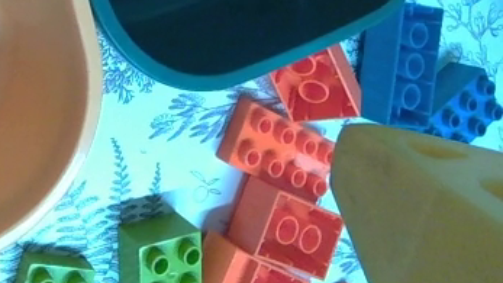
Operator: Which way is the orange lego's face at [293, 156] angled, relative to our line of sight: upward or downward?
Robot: Down.
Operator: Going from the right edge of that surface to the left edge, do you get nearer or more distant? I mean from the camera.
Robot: Nearer.
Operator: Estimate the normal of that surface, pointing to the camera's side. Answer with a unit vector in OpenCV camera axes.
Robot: x=0.61, y=0.29, z=-0.74
